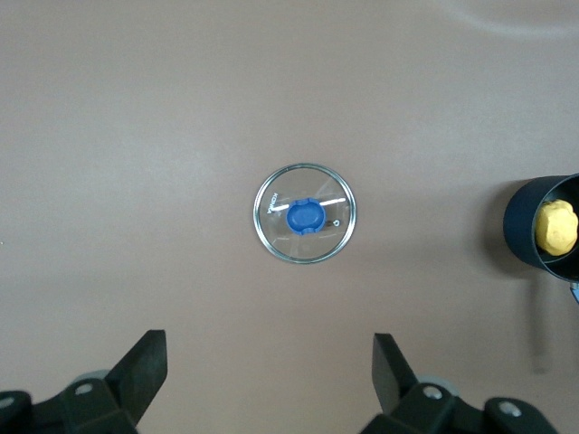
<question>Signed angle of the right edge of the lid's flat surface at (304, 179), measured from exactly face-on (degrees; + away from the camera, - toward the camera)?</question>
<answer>3</answer>
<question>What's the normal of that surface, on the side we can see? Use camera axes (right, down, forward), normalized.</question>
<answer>[0.01, 0.08, -1.00]</answer>
